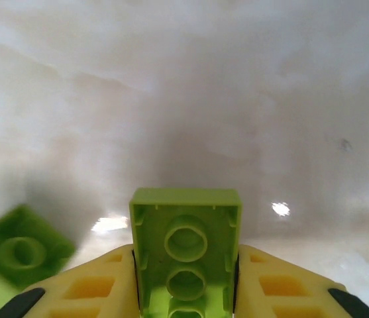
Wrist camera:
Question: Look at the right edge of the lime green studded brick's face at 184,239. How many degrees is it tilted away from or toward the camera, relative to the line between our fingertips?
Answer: 2 deg toward

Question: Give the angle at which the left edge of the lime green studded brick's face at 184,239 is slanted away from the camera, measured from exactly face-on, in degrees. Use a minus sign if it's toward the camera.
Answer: 2

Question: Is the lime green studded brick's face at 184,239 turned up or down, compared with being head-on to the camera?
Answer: down

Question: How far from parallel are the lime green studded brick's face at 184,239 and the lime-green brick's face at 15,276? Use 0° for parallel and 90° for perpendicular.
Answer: 83 deg

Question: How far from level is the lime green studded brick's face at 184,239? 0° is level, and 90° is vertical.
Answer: 4 deg

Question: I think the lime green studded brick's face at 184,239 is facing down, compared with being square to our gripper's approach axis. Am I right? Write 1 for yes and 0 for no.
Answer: 0

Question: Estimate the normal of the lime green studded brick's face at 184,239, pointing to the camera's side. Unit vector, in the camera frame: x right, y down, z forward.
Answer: [-0.03, 0.21, -0.98]

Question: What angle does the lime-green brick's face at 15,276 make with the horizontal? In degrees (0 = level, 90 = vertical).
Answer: 86 deg

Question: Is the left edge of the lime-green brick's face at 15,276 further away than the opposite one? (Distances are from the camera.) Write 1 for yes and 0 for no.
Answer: 0

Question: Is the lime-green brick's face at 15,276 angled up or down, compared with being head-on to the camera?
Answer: up

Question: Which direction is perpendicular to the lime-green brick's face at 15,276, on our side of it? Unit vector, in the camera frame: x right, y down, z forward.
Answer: [0.77, -0.57, -0.28]

